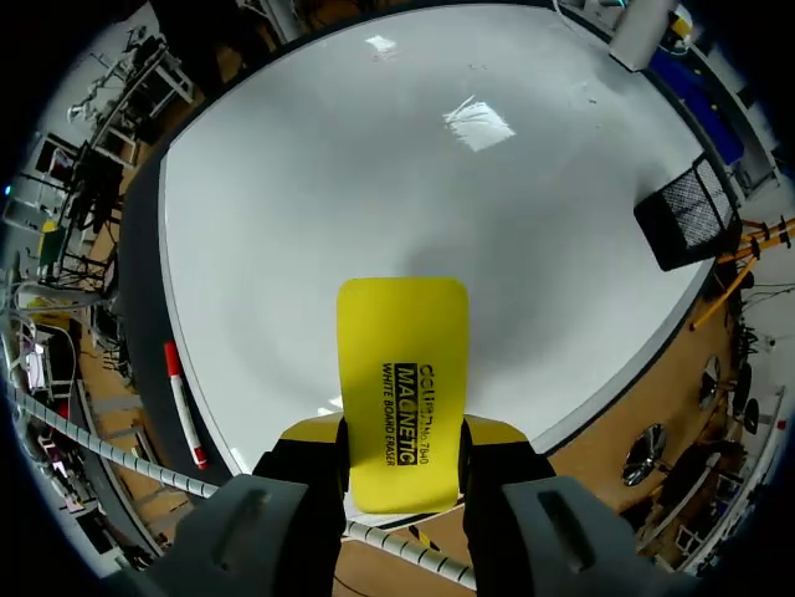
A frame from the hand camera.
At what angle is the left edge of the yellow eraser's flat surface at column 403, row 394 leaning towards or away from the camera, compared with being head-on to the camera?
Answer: 0°
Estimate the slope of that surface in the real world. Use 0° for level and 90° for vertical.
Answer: 7°
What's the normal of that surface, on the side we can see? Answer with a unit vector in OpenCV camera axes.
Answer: [-0.02, -0.05, -1.00]
